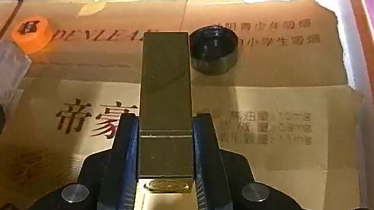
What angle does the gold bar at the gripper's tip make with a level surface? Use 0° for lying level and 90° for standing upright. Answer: 4°
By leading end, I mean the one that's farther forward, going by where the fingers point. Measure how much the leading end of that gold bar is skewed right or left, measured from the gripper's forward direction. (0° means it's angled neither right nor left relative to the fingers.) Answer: 2° left
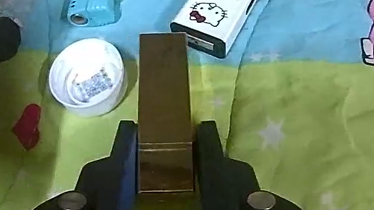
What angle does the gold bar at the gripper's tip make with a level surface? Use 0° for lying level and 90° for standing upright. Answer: 0°
